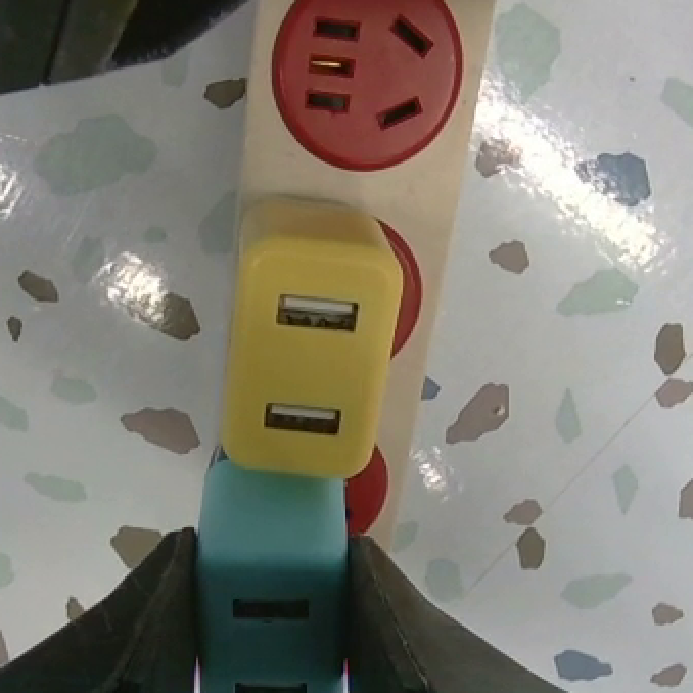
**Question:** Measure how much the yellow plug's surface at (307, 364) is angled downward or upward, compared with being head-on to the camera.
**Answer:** down by 18 degrees

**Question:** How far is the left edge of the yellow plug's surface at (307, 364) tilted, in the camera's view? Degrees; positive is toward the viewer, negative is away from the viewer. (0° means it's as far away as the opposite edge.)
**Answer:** 3

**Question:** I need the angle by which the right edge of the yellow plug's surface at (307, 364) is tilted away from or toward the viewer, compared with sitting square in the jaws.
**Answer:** away by 2 degrees

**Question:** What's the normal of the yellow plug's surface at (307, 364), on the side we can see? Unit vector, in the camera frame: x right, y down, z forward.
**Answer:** [0.10, 0.29, -0.95]

